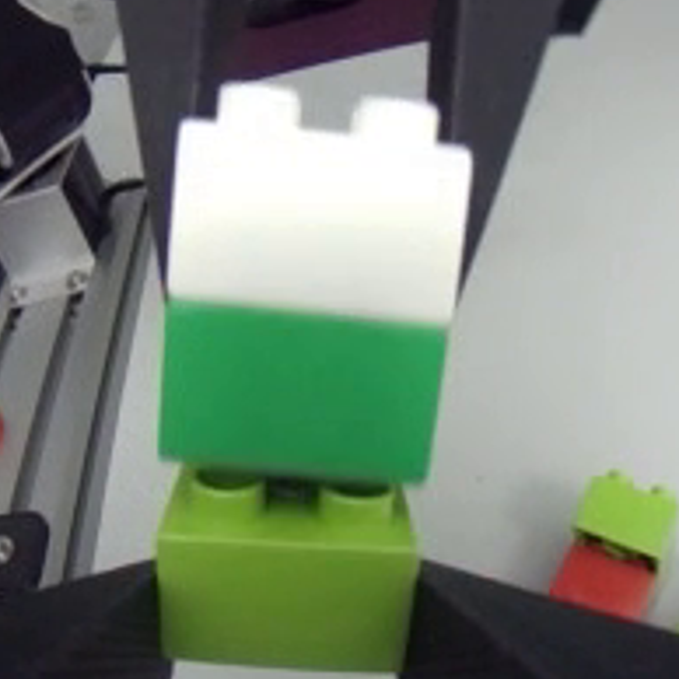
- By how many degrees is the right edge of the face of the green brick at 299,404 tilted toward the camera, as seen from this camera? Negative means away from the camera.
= 0
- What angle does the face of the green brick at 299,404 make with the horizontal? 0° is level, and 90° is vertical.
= 60 degrees
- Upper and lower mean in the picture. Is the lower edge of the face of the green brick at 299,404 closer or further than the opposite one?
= Further
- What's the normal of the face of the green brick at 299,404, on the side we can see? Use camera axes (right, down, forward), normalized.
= [0.04, 0.21, -0.98]
